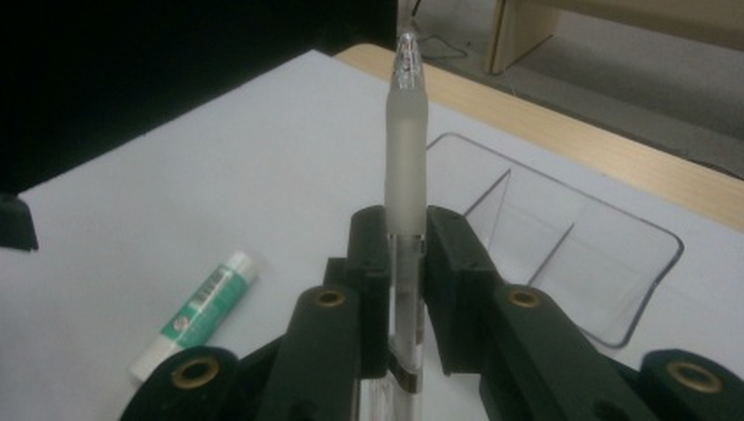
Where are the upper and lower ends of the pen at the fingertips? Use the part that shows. (408, 34) and (405, 419)
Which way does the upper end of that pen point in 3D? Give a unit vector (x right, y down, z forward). [0.01, -1.00, 0.07]
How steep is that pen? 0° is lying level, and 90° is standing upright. 38°
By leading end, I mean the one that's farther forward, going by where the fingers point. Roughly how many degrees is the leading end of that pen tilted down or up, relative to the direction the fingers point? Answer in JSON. {"direction": "up", "degrees": 68}
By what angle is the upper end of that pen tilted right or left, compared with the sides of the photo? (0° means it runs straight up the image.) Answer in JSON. {"direction": "none", "degrees": 0}
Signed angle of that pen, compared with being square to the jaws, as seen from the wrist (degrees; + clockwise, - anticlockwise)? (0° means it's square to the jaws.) 1
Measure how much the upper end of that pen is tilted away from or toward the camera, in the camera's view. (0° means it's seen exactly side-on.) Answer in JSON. {"direction": "away", "degrees": 2}
